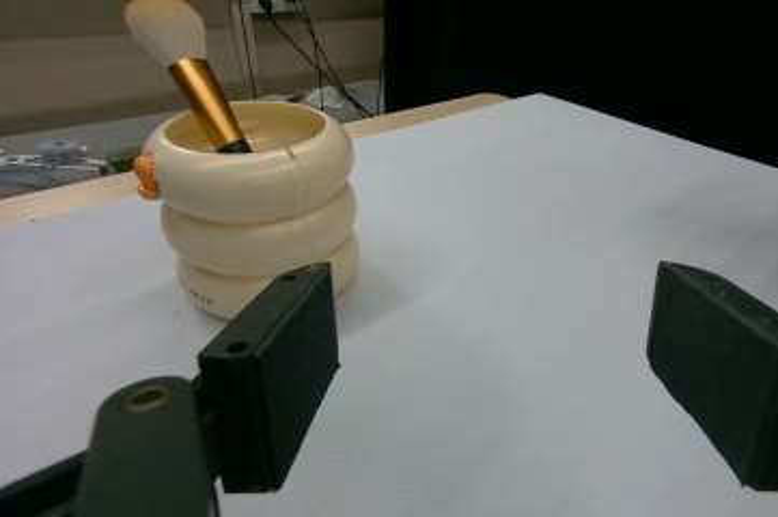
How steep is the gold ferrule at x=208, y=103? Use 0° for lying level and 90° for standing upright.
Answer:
56°.
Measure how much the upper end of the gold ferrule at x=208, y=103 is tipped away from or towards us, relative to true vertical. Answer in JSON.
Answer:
{"direction": "away", "degrees": 30}
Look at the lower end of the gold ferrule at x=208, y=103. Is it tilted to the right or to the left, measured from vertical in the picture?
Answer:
Right.
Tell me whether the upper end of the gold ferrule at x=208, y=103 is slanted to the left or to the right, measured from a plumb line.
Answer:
Left.
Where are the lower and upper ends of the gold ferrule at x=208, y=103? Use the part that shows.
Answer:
x=230, y=144 and x=184, y=59
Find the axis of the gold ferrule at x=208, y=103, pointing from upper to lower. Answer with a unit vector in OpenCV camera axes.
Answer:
(0.43, 0.89, 0.18)
